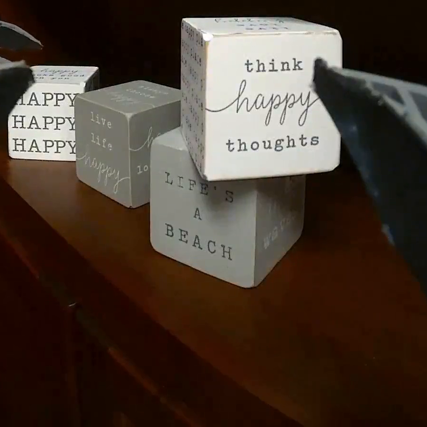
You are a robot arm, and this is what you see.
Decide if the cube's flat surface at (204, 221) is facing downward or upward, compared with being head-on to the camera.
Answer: down
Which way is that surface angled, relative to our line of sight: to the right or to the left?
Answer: left
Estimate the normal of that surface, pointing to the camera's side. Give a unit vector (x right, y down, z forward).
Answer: (-0.55, 0.39, -0.74)
